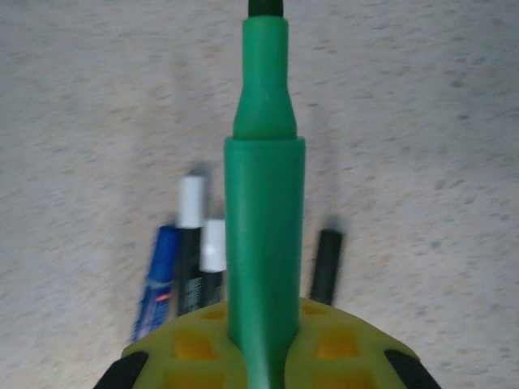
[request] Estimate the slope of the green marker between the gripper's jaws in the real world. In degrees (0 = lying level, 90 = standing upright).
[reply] 5°
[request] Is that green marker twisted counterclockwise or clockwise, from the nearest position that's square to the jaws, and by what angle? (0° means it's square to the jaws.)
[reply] CW by 1°
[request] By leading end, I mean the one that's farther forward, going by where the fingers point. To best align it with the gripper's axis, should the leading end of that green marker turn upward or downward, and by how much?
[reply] turn it down by 72°
